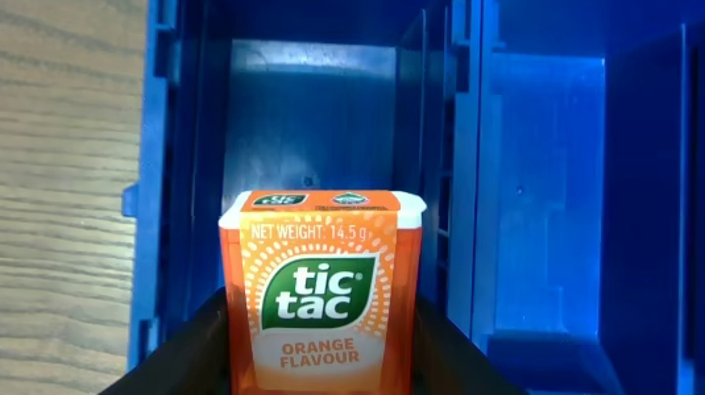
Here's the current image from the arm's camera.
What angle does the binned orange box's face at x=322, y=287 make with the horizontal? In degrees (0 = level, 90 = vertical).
13°
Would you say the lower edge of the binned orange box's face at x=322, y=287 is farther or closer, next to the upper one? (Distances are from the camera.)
Farther
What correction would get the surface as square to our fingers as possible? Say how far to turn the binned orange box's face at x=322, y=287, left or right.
Turn it 2° left
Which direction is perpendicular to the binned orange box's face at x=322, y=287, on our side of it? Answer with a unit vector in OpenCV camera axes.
x=0.06, y=0.25, z=-0.97
